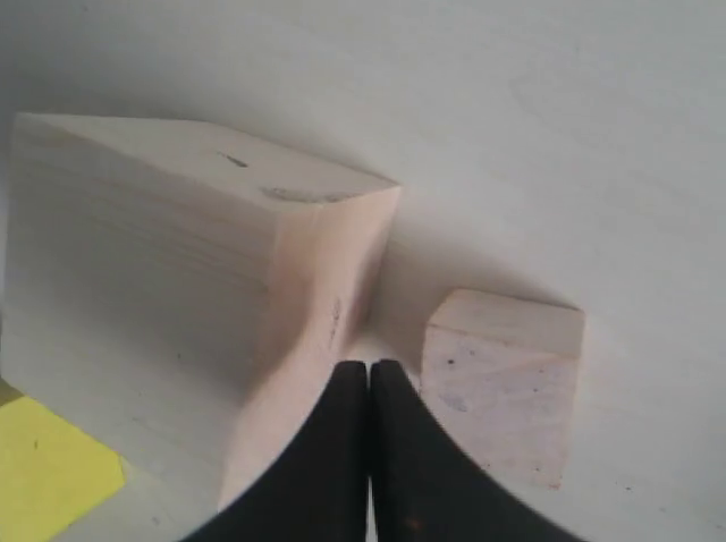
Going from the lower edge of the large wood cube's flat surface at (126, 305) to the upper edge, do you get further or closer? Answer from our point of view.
closer
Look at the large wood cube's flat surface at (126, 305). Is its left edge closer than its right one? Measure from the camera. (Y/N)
N
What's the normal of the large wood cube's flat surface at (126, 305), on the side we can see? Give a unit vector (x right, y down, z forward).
[-0.39, 0.21, -0.89]
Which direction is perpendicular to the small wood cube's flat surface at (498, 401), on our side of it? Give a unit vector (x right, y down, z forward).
[-0.36, 0.20, -0.91]
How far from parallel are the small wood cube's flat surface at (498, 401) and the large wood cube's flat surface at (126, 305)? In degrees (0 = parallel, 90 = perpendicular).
2 degrees
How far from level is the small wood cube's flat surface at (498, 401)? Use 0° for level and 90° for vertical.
2 degrees
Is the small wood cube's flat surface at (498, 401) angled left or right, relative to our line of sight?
left
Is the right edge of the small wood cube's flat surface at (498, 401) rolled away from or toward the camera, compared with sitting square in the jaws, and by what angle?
22 degrees toward the camera
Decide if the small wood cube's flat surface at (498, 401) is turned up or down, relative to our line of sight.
down
